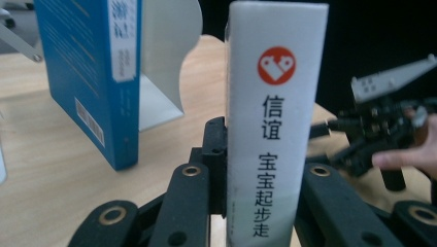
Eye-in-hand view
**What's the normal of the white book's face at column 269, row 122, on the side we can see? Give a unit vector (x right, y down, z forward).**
(-0.04, 0.37, -0.93)

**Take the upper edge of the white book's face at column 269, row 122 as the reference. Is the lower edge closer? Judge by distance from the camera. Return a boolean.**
False

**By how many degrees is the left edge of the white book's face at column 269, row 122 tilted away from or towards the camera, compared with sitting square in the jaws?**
Away by 2°

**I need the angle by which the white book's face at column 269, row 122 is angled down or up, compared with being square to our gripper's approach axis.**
Down by 4°

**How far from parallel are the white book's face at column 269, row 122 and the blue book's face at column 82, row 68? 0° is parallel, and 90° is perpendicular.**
39°

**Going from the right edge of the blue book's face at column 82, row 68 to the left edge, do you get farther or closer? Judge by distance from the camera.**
Farther

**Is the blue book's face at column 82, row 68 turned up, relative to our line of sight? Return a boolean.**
False

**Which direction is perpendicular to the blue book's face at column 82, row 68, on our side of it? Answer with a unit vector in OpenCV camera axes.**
(-0.65, 0.34, -0.68)

